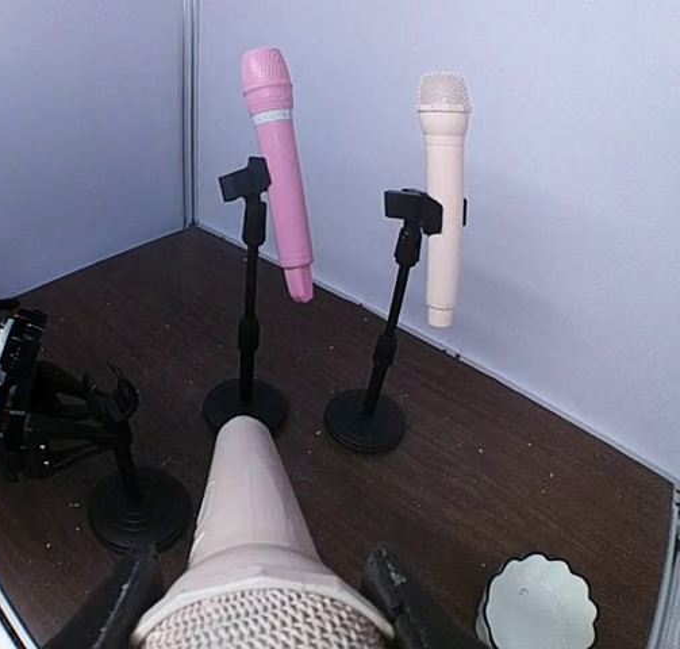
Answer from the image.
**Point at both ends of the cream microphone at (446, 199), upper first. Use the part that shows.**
(440, 72) and (442, 327)

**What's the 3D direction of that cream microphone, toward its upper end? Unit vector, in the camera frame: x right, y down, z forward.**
(-0.04, -0.90, -0.43)

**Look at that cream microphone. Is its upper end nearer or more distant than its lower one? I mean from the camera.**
Nearer.

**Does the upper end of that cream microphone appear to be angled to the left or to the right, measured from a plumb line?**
To the left.

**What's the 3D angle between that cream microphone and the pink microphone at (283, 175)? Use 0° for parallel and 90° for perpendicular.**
8 degrees.

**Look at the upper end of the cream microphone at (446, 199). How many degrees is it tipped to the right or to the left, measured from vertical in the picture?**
1 degree to the left.

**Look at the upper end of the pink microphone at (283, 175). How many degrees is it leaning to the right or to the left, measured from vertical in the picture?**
10 degrees to the left.

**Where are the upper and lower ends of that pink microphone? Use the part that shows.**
(259, 49) and (305, 302)

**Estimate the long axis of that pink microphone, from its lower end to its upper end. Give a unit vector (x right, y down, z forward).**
(-0.12, -0.94, -0.32)

